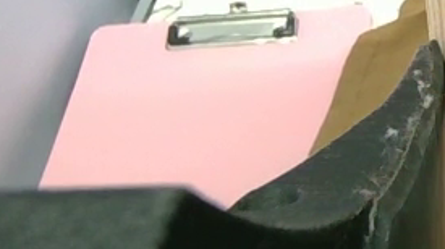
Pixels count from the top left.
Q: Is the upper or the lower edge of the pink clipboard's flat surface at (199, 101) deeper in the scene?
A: Upper
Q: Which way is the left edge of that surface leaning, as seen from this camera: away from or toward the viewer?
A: Away
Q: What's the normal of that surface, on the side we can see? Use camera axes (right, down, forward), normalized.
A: [-0.30, -0.52, -0.80]
